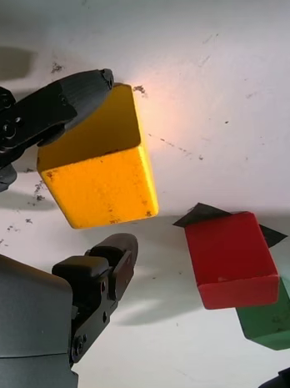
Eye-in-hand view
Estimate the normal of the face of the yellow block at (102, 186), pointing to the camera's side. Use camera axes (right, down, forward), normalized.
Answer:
[0.11, 0.73, -0.68]
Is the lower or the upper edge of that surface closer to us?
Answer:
the upper edge
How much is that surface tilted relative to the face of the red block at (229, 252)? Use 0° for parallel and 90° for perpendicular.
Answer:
87°
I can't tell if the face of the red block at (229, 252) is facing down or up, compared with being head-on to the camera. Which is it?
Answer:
up
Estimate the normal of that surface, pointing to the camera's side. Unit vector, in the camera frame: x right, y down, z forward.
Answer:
[-0.25, -0.60, -0.76]
